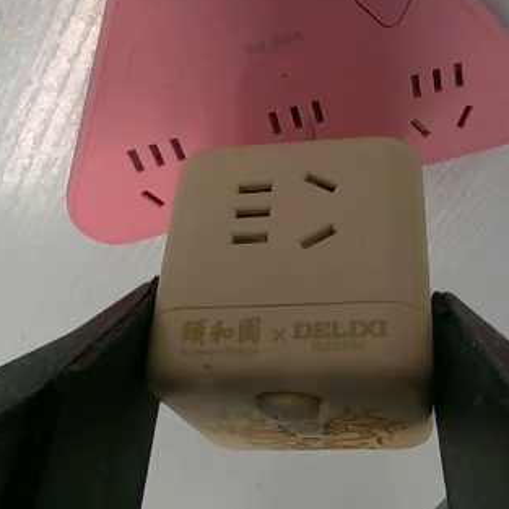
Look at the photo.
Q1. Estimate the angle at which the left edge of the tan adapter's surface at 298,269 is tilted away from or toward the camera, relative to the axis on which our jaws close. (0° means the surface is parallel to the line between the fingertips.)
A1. away by 7 degrees

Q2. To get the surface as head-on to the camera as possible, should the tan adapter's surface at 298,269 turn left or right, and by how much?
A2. turn it right by 11 degrees

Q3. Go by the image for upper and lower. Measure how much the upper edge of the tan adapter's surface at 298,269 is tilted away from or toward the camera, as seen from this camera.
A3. away by 30 degrees

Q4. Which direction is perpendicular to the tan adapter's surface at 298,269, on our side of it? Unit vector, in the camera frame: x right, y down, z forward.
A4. x=-0.22, y=-0.51, z=-0.83

